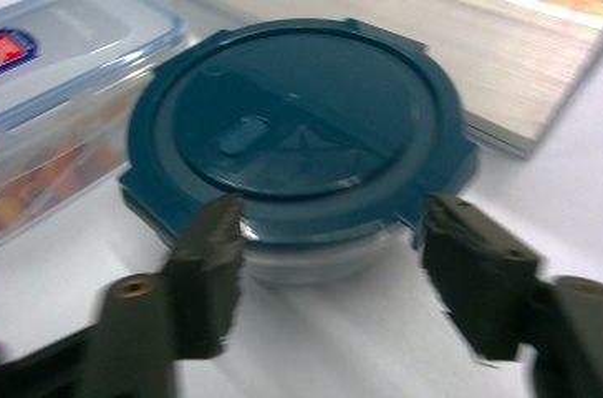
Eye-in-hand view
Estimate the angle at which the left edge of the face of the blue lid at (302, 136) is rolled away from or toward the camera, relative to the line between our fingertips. 4° away from the camera.
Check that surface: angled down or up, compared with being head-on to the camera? Up.
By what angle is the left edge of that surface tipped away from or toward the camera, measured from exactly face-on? 4° away from the camera.
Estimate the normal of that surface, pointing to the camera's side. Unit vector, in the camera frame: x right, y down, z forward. [-0.06, -0.54, -0.84]
